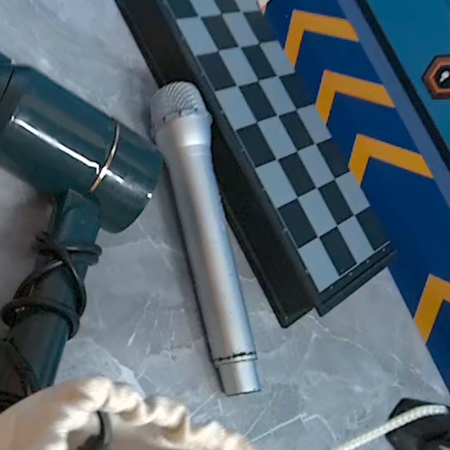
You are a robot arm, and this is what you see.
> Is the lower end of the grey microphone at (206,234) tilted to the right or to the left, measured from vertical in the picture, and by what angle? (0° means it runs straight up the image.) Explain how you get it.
Ends: lower (243,393); upper (170,83)
Result: 13 degrees right.
